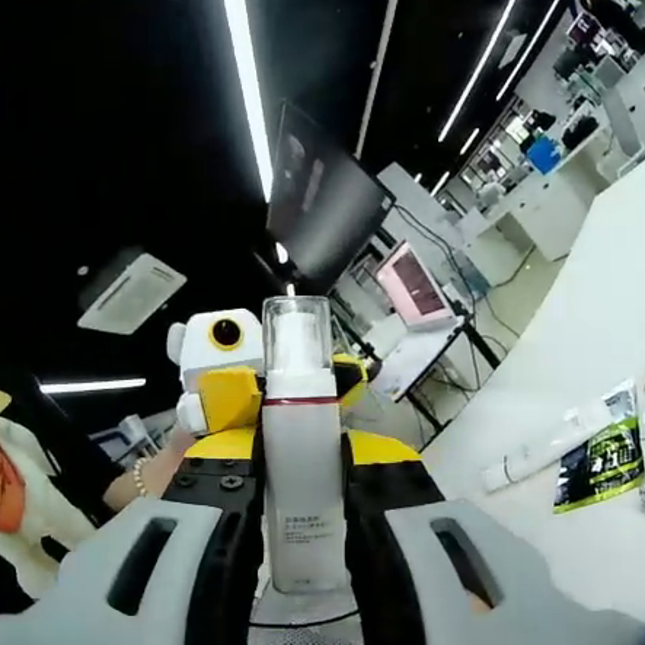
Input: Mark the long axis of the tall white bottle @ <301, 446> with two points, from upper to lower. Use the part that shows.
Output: <295, 297> and <308, 591>
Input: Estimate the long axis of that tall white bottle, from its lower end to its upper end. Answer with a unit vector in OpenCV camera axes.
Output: (-0.06, -0.97, 0.26)
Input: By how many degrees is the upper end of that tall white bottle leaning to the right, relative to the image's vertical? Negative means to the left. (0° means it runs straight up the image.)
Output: -3
